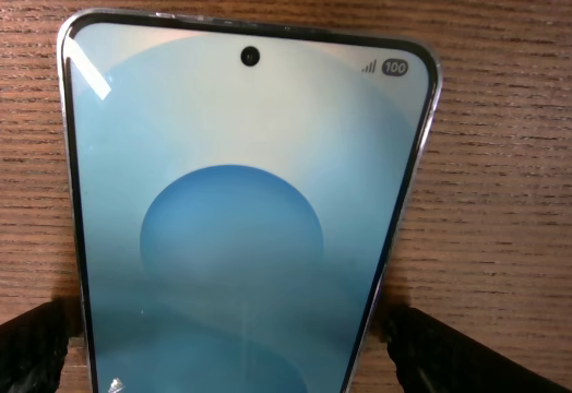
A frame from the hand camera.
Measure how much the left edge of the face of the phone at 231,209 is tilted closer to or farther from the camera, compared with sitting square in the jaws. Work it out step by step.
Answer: Normal (right, down, forward): [0.13, 0.38, -0.92]
Line between the fingertips: [0.99, 0.01, 0.15]
Result: 0 degrees
